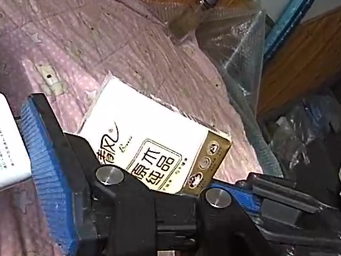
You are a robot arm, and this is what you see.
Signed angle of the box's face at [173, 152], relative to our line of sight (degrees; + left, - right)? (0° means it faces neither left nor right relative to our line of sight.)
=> -19
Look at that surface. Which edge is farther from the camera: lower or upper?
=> Lower
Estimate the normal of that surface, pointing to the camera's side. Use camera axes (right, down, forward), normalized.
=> x=0.30, y=0.24, z=-0.92
